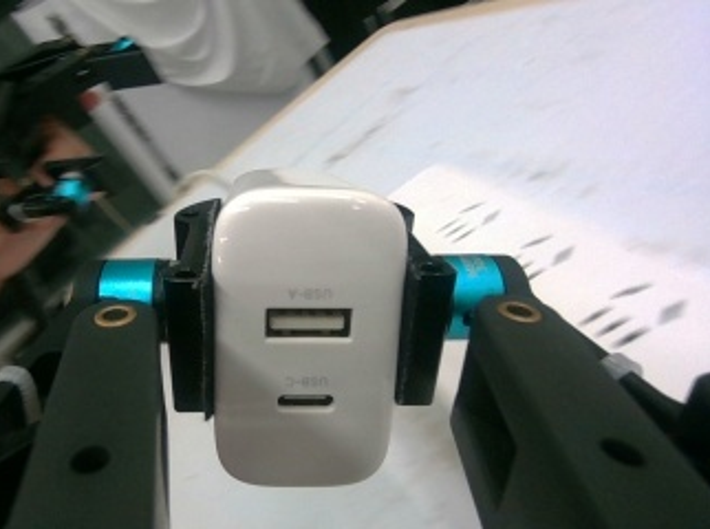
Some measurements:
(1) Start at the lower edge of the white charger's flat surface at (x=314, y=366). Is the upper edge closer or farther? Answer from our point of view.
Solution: Closer.
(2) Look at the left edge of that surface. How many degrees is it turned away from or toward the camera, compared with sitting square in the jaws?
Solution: Away from the camera by 2°.
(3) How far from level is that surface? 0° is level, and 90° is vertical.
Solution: 71°.
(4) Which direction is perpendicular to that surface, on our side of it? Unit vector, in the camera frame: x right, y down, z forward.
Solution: (0.18, 0.24, -0.95)
